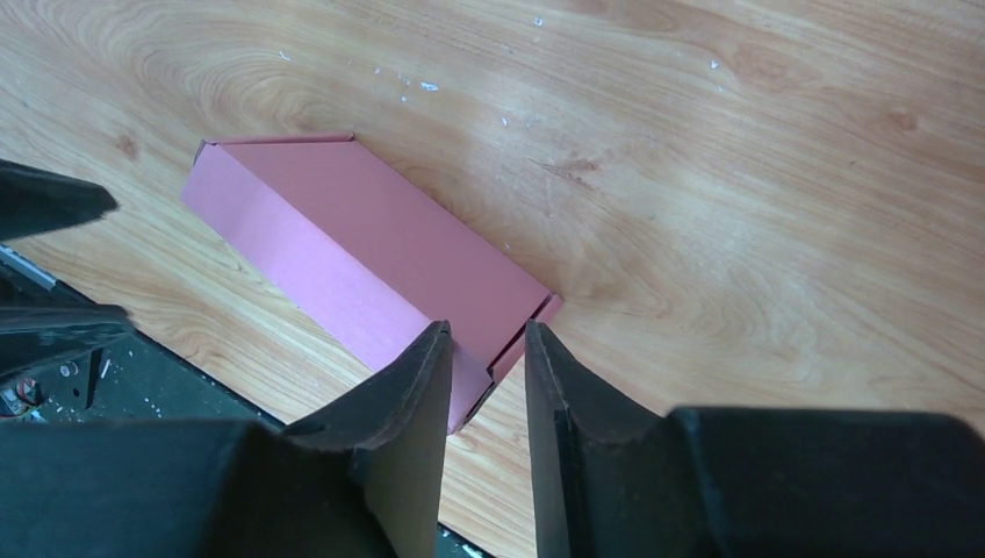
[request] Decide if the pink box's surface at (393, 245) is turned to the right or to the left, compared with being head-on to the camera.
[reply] right
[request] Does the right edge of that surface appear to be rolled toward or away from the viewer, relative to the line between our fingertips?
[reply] away
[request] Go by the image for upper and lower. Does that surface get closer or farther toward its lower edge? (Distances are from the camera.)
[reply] closer
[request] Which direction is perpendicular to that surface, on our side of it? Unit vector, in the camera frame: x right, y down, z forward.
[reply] (0.52, -0.75, -0.41)
